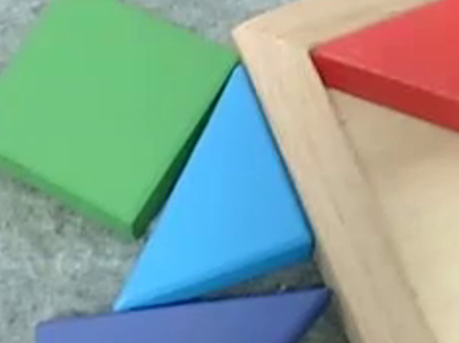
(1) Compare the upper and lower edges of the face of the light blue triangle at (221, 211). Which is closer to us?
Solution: lower
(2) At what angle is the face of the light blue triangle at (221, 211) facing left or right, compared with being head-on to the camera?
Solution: left by 2 deg
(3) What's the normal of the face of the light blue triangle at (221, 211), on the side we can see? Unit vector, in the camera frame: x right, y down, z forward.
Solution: [-0.03, -0.48, -0.88]
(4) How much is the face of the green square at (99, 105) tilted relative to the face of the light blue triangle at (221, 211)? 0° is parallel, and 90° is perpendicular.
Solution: 1 deg
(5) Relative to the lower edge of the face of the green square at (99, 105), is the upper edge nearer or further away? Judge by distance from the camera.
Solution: further away
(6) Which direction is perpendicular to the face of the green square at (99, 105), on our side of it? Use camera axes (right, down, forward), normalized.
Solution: [-0.01, -0.47, -0.88]
